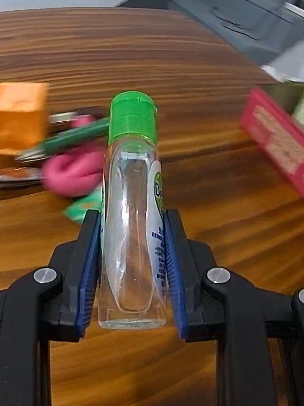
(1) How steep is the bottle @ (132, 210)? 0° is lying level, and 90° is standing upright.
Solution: 13°.
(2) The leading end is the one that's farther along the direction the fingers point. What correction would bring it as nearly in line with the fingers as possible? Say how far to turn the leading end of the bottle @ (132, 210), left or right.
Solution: 0°.
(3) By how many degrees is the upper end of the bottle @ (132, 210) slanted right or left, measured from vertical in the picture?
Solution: 0°.
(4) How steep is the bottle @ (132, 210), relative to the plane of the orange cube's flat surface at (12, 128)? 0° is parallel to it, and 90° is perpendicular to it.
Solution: 74°.
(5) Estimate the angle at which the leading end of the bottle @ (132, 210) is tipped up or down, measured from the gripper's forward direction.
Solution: 37° up.
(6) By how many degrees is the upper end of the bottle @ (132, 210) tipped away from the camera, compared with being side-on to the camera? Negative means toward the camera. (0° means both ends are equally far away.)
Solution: 29
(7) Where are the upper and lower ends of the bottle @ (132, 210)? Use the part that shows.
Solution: (132, 91) and (132, 328)
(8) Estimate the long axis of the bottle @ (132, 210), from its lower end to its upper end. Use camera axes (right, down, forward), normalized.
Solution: x=-0.03, y=-0.90, z=0.44
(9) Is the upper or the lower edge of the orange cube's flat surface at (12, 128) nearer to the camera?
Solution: The upper edge.
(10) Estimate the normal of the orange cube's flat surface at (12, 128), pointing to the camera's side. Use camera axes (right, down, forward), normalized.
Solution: x=0.15, y=0.76, z=-0.64
